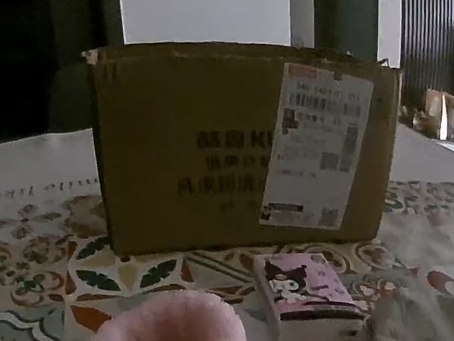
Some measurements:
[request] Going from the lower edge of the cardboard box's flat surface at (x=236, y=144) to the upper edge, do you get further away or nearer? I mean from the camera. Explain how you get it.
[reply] Normal (right, down, forward): (0.23, 0.35, -0.91)
Result: nearer
